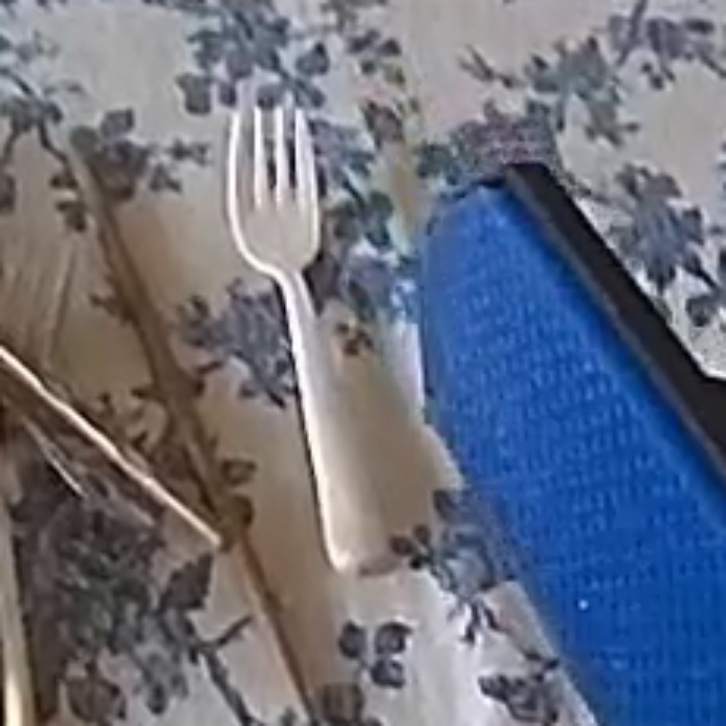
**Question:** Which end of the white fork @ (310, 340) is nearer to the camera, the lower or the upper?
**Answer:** Lower

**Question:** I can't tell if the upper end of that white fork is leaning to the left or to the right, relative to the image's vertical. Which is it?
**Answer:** Left

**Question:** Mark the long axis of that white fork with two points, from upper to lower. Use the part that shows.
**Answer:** (246, 105) and (369, 575)

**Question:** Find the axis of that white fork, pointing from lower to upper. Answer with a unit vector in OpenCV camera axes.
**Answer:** x=-0.21, y=-0.66, z=0.72

